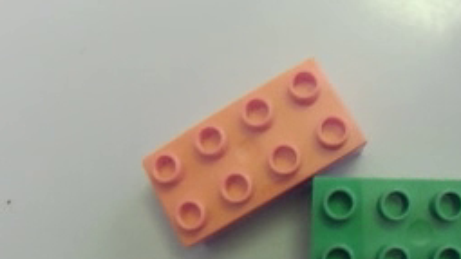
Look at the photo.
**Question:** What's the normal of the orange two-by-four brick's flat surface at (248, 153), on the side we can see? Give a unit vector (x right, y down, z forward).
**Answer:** [-0.23, -0.21, -0.95]

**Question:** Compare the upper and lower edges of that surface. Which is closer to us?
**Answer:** The lower edge

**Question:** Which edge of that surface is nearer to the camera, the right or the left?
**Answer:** The right edge

